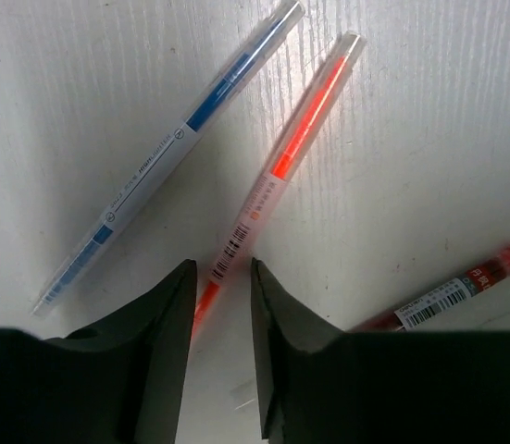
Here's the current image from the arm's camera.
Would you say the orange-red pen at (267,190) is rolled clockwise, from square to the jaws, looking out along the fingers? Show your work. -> Ends: upper (357,34); lower (187,330)
Axis, lower to upper (right, down, forward): x=0.49, y=-0.84, z=-0.24
Fingers: x=-0.02, y=-0.77, z=0.64
Result: Yes
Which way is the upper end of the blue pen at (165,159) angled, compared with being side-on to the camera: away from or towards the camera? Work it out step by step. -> Ends: upper (298,1); lower (36,315)
Axis, lower to upper (right, down, forward): x=0.68, y=-0.71, z=-0.18
Result: Towards the camera
